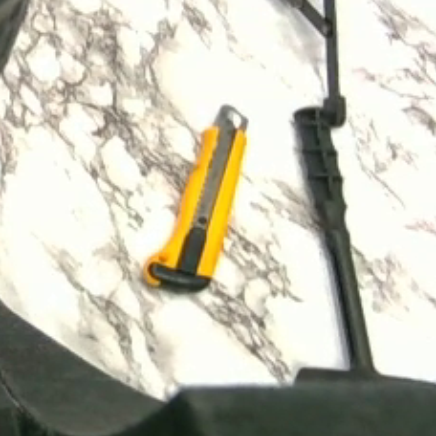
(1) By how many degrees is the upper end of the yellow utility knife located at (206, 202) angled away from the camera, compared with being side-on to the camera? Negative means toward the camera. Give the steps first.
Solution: Ends: upper (237, 108); lower (176, 294)
Axis, lower to upper (right, down, forward): x=0.25, y=-0.81, z=0.54
Result: 34
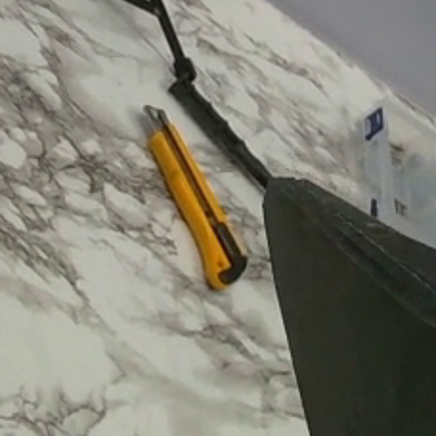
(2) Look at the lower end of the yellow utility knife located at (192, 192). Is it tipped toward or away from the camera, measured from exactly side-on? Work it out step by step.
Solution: Ends: lower (237, 282); upper (148, 106)
Axis, upper to lower (right, down, forward): x=0.44, y=0.88, z=-0.20
Result: toward the camera
